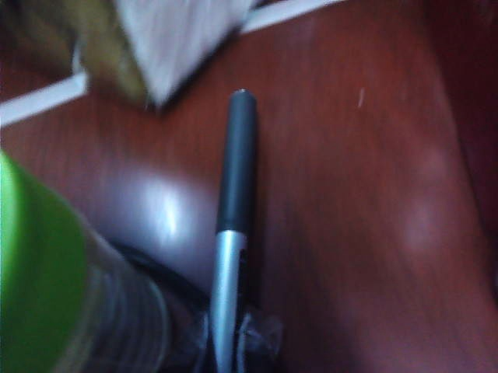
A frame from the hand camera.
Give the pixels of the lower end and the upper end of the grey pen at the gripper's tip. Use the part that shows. <218, 372> and <245, 89>
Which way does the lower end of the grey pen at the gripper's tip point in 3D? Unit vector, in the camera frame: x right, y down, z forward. (-0.06, 0.87, -0.49)
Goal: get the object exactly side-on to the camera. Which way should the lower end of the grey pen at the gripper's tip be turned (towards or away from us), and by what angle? turn it away from us by 27 degrees
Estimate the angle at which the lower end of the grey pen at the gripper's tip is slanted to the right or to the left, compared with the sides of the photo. to the left by 5 degrees
